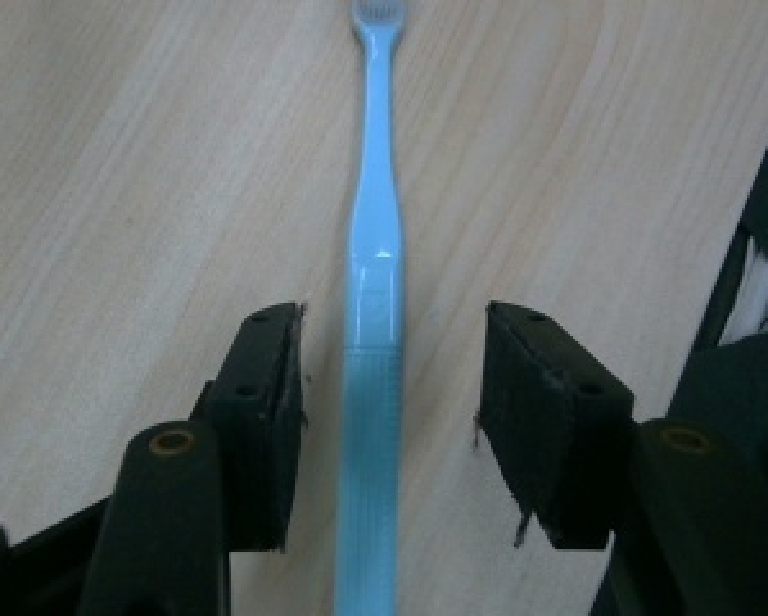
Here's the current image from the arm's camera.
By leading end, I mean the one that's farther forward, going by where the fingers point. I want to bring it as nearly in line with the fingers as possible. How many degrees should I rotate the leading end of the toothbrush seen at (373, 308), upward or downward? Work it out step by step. Ends: upper (378, 1); lower (366, 615)
Axis, lower to upper (right, down, forward): (0.02, -0.99, 0.13)
Fingers: (-0.06, -0.30, 0.95)
Result: turn it downward by 65 degrees
